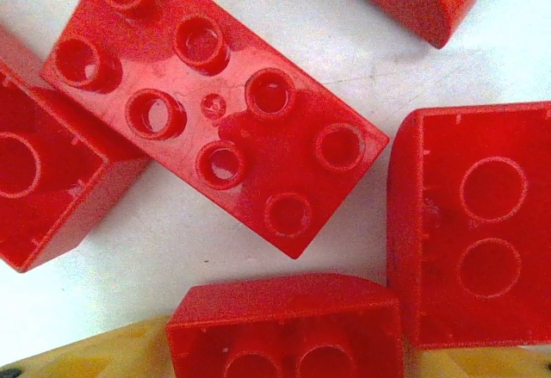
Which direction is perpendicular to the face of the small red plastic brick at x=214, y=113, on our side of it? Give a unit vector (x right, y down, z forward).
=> x=-0.03, y=0.12, z=-0.99
